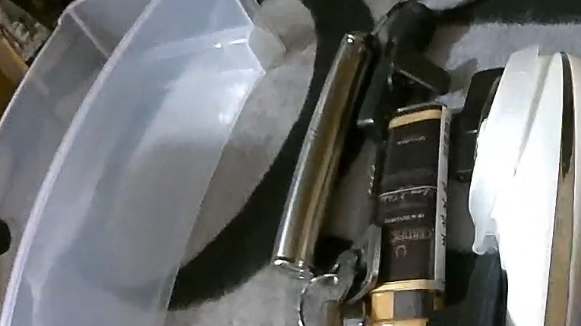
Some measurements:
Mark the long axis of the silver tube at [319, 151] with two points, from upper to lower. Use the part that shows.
[362, 33] and [287, 272]
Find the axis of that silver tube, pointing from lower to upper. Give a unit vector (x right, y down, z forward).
(0.30, -0.85, 0.43)
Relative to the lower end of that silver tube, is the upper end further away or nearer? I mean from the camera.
further away
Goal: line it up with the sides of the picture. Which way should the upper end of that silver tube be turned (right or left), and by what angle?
turn it 17° left
